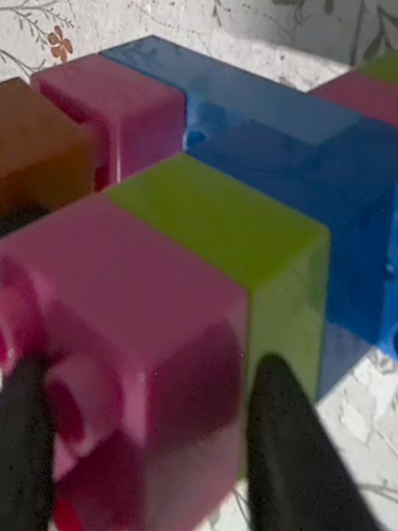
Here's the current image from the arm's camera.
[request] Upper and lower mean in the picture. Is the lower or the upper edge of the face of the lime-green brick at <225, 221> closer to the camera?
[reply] lower
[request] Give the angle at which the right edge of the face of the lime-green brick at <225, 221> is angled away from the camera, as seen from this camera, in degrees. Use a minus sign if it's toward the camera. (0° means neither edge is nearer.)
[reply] 7
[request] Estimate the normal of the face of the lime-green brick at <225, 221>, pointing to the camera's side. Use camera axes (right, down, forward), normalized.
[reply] x=0.05, y=-0.80, z=-0.59
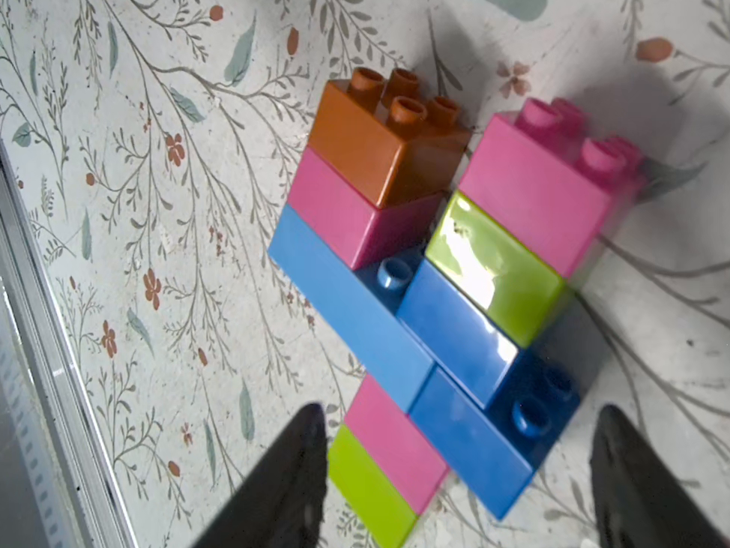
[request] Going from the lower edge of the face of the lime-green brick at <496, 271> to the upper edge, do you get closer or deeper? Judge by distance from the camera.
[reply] closer
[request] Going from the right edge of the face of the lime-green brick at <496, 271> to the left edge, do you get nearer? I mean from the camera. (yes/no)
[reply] no
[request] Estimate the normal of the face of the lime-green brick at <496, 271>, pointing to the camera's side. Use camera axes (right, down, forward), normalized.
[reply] x=-0.68, y=0.25, z=-0.69
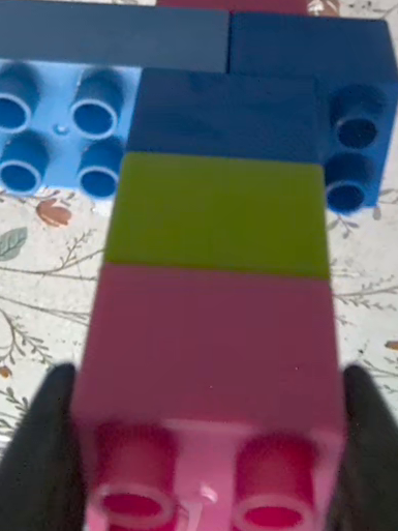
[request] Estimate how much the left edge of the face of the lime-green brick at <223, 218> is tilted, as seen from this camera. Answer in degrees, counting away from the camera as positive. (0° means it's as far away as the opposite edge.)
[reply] -5
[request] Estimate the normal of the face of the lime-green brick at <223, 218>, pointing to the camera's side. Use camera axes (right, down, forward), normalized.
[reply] x=0.04, y=-0.58, z=-0.81
